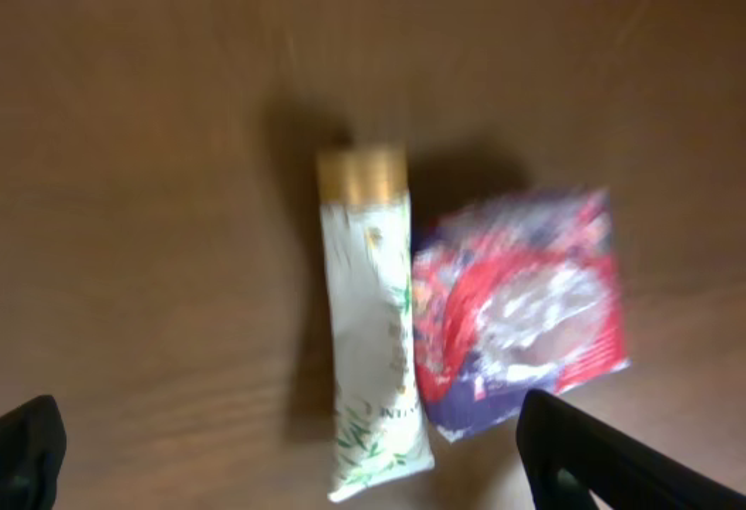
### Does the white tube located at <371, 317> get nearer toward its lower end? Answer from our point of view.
No.

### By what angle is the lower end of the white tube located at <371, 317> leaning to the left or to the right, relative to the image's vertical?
5 degrees right.

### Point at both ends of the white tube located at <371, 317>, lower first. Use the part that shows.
<386, 501> and <357, 150>

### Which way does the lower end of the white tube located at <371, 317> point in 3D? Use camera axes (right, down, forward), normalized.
x=0.07, y=0.94, z=0.33

